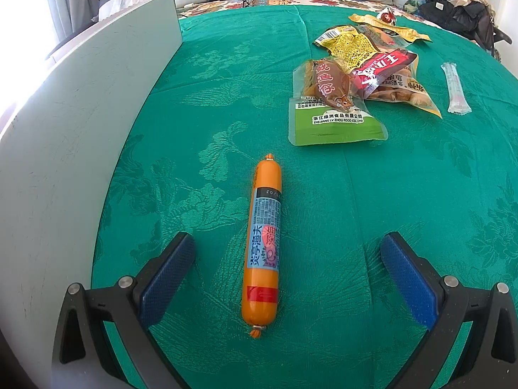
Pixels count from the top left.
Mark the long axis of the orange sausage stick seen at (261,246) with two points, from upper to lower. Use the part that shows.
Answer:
(269,153) and (256,338)
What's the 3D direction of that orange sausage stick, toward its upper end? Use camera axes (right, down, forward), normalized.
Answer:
[0.09, -0.88, 0.47]
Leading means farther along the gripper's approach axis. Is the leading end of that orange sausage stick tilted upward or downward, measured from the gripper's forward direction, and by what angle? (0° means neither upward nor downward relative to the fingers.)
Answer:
Upward by 40 degrees.
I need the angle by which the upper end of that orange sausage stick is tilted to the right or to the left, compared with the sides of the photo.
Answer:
To the right by 4 degrees.
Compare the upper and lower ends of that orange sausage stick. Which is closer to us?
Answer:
The lower end.
